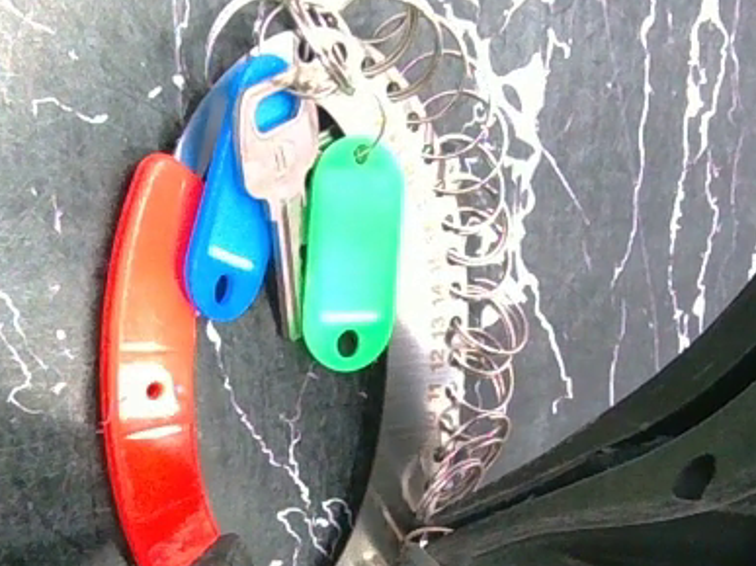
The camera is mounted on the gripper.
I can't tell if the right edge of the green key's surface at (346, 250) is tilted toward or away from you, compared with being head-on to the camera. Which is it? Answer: Away.
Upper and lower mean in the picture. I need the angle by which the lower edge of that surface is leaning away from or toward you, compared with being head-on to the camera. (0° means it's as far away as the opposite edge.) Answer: 5 deg away.
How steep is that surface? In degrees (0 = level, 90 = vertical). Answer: 12 deg.
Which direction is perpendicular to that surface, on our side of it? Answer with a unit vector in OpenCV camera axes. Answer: (0.54, 0.11, -0.84)
